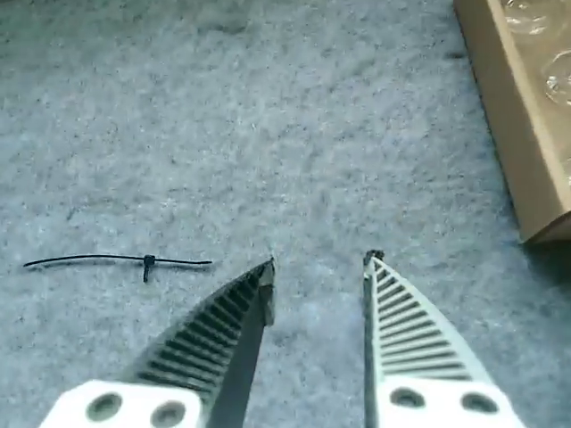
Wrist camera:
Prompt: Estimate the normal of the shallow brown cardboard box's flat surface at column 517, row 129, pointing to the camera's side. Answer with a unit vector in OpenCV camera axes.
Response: x=-0.98, y=0.14, z=0.15

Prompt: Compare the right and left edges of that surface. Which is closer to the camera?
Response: right

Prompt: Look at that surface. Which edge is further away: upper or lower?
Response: lower

